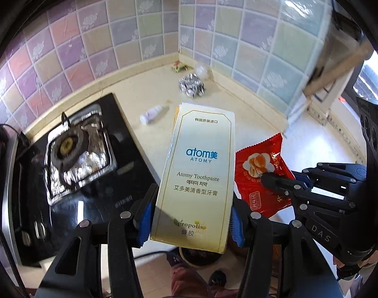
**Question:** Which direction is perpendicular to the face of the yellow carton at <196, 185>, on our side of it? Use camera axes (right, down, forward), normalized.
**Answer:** [0.01, -0.43, -0.90]

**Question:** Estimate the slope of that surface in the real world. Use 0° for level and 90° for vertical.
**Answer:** 9 degrees

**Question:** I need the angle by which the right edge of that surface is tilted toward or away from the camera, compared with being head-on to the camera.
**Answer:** 3 degrees away from the camera

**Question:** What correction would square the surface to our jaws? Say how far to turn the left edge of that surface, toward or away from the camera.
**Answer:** 0 degrees

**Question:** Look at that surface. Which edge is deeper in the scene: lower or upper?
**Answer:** the upper edge

